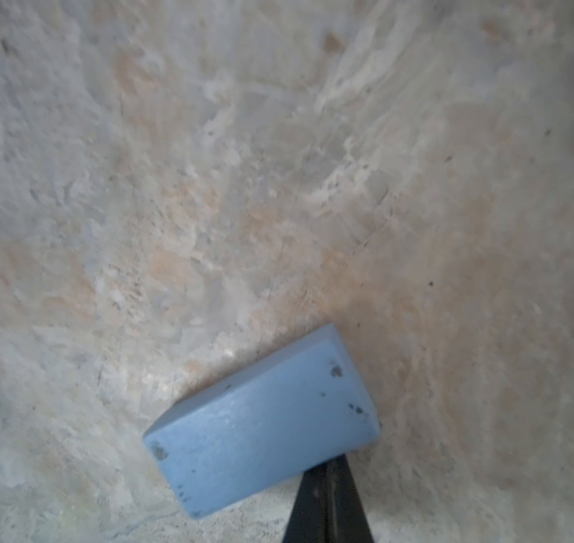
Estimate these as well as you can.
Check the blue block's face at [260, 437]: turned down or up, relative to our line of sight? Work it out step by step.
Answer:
Normal (right, down, forward): (-0.20, 0.11, -0.97)
Result: Down.
